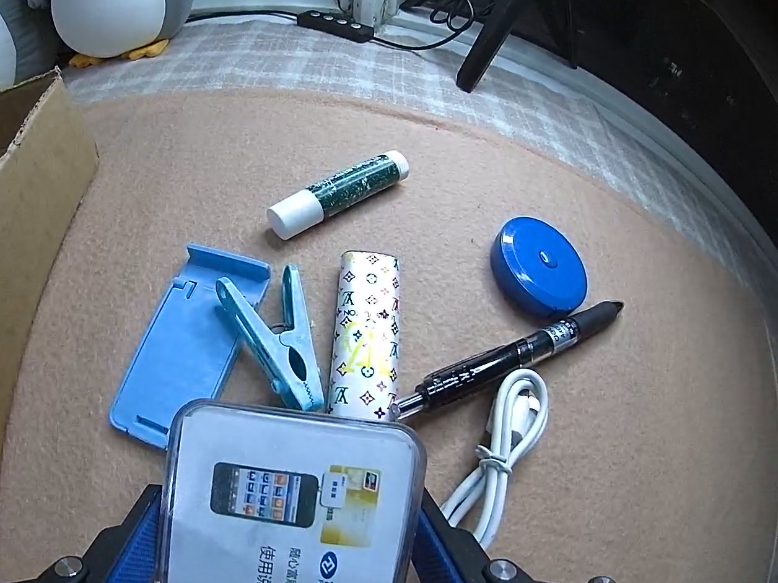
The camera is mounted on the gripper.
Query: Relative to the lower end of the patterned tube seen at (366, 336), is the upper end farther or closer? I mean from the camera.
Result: farther
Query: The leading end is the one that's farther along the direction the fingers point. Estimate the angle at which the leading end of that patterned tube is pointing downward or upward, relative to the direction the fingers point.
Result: 62° upward
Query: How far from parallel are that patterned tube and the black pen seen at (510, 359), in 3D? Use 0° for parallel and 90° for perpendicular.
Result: 66°
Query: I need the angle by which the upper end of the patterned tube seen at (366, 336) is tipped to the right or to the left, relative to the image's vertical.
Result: 0°
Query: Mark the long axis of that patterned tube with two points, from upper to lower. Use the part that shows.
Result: (364, 251) and (364, 420)
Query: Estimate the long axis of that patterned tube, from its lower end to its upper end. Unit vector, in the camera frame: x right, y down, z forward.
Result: x=-0.03, y=-0.88, z=0.47
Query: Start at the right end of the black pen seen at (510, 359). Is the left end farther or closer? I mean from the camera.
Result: closer
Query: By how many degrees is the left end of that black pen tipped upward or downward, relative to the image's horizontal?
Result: 24° downward
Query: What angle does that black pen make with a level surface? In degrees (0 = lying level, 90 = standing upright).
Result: 2°
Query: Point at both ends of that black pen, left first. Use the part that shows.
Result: (392, 409) and (623, 306)
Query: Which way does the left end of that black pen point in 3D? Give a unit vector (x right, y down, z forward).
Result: x=-0.87, y=0.27, z=-0.42
